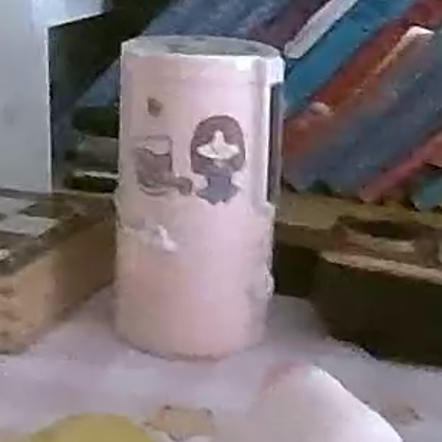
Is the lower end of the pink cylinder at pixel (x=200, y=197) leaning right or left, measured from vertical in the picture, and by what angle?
2 deg left.
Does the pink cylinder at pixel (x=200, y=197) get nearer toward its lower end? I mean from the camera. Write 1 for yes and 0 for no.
0
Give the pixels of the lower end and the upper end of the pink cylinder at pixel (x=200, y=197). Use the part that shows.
(x=193, y=358) and (x=205, y=37)
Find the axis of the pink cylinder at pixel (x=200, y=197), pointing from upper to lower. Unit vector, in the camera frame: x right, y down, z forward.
x=-0.05, y=0.96, z=0.27
